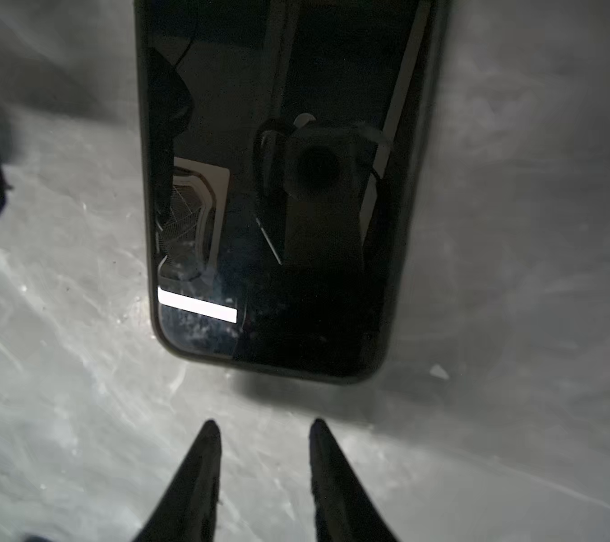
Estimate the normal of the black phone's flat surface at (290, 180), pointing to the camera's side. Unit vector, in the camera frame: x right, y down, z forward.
x=-0.01, y=0.28, z=-0.96

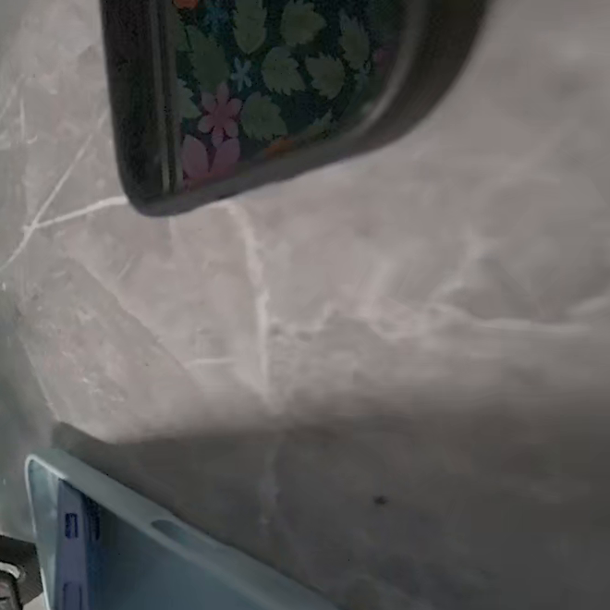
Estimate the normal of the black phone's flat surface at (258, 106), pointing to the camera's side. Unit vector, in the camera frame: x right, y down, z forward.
x=-0.72, y=0.01, z=-0.69

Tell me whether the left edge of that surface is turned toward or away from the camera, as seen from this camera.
Away

